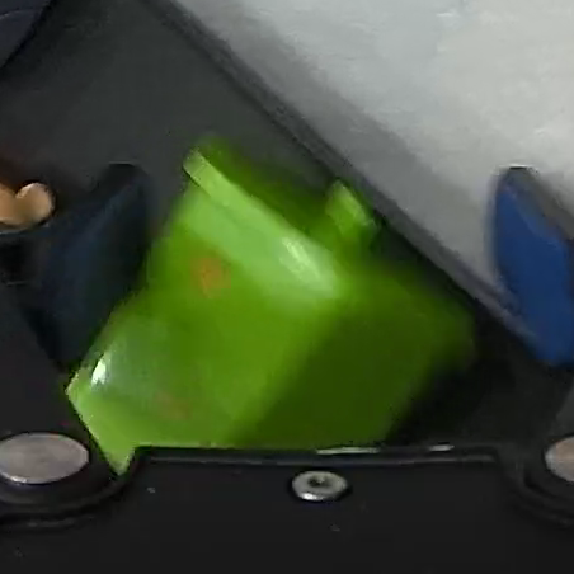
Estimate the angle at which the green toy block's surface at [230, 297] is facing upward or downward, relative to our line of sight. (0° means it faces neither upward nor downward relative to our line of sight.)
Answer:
20° down
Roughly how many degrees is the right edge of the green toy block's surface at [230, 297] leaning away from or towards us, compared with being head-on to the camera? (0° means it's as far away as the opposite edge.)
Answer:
5° towards
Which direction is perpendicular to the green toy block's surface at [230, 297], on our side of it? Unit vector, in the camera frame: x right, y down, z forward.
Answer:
[-0.02, 0.33, -0.94]
